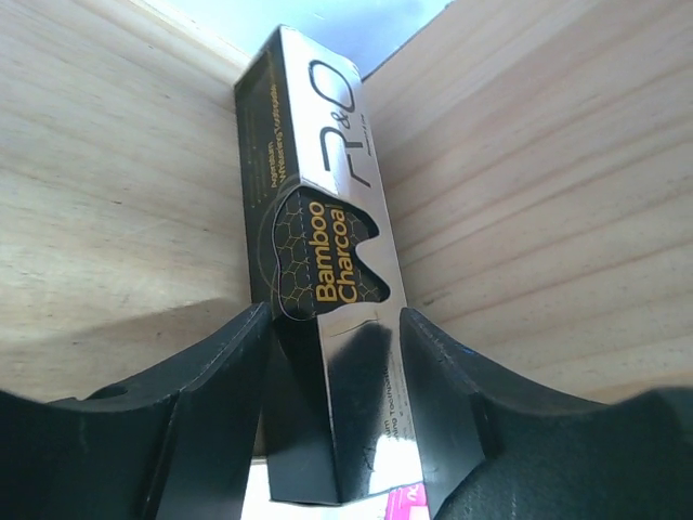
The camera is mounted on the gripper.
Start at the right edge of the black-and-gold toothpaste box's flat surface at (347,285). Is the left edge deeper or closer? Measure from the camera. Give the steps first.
Normal (right, down, forward): (0.61, -0.37, -0.70)
Result: closer

